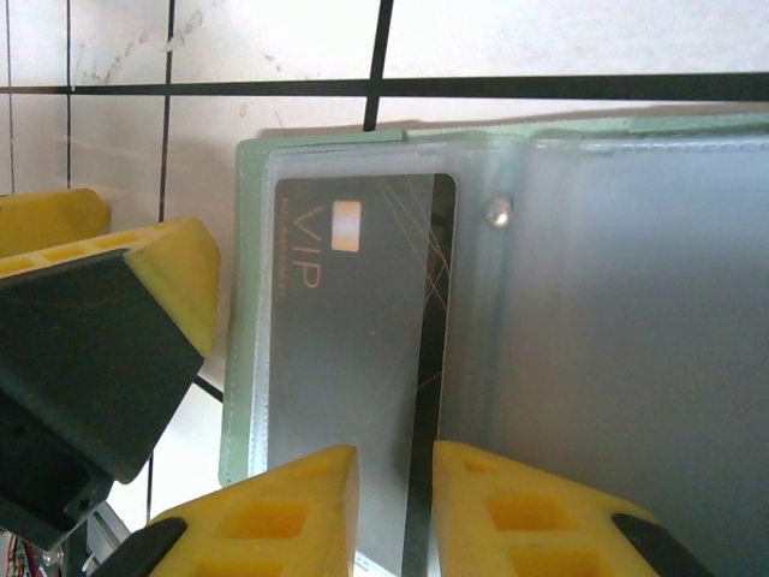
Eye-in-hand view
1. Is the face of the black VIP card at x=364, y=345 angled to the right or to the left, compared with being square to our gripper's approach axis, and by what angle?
42 deg to the left.
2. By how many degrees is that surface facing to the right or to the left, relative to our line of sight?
44 deg to the left.
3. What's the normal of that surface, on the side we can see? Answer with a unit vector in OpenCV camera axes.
[-0.65, 0.06, -0.76]
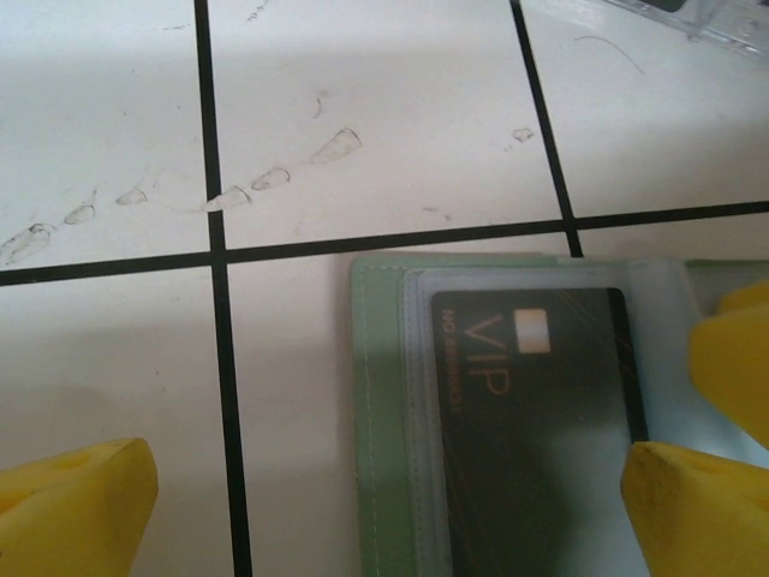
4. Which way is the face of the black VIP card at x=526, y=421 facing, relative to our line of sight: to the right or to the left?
To the right.
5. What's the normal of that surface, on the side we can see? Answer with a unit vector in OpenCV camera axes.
[0.15, -0.22, -0.96]
